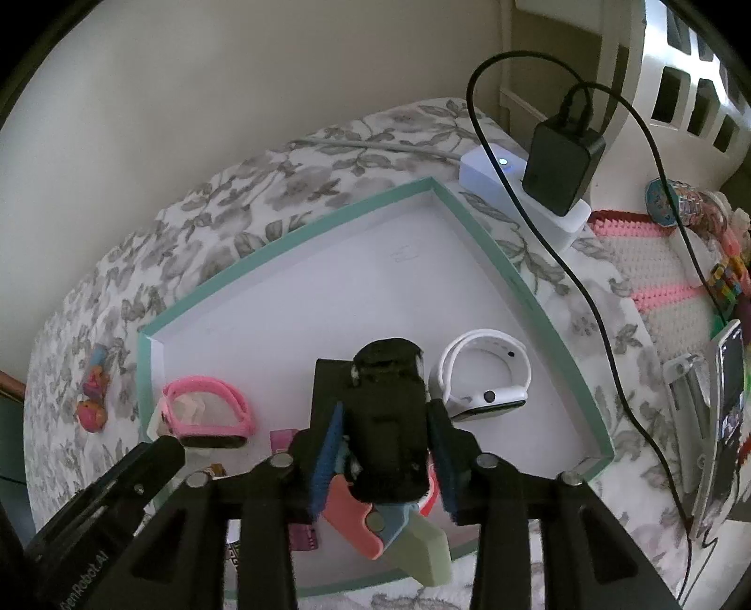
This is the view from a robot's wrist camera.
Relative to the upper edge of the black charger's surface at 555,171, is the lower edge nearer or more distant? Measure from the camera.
more distant

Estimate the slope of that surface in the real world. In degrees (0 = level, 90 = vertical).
88 deg

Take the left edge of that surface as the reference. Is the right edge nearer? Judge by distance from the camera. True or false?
true

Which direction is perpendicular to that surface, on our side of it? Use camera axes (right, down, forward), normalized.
x=-0.73, y=0.67, z=-0.16

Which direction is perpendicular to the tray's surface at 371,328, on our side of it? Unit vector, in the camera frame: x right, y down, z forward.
x=-0.18, y=-0.44, z=-0.88

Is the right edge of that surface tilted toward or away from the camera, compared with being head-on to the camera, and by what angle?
toward by 12 deg

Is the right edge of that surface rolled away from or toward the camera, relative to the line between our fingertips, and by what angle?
toward by 10 deg

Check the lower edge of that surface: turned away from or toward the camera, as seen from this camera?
toward

